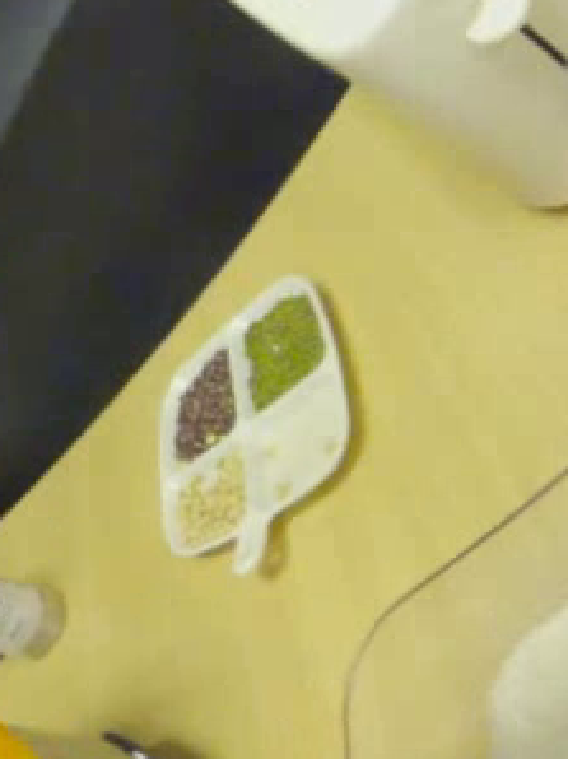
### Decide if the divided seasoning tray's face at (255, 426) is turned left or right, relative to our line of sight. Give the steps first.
Normal (right, down, forward): x=-0.72, y=-0.33, z=-0.60
Result: Left.

